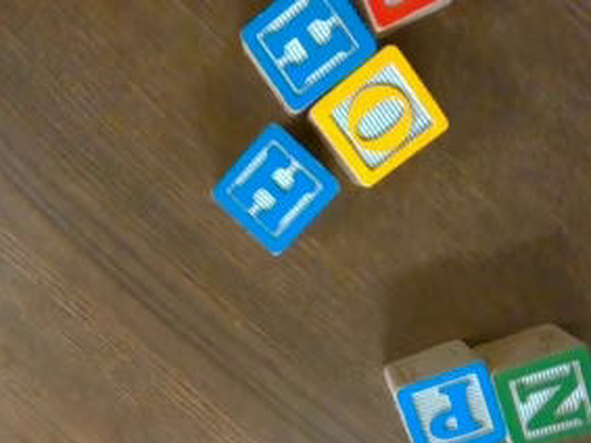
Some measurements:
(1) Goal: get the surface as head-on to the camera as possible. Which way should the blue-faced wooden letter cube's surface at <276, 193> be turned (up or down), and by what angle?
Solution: turn it 3° up
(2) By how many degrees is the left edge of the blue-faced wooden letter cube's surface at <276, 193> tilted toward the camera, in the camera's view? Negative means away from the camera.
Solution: 0
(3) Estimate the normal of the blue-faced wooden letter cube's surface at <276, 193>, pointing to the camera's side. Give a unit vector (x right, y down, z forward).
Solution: [0.03, 0.08, -1.00]
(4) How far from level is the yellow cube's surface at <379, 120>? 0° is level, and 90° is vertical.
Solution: 2°
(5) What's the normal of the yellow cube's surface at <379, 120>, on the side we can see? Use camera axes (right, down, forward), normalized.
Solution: [0.05, 0.07, -1.00]
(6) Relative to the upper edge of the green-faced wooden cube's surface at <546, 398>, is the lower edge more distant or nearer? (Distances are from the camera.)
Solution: more distant
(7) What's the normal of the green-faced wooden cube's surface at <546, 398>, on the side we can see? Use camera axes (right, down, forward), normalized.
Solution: [0.00, 0.08, -1.00]
